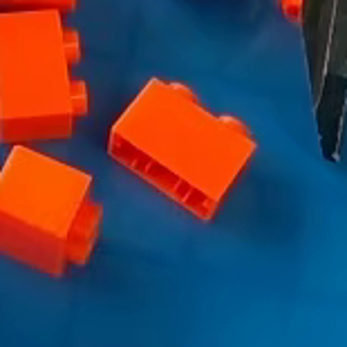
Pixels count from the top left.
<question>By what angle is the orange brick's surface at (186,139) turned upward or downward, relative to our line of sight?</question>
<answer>Up by 23 deg.</answer>
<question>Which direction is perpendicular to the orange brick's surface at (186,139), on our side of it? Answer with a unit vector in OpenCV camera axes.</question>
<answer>(0.11, -0.35, -0.93)</answer>
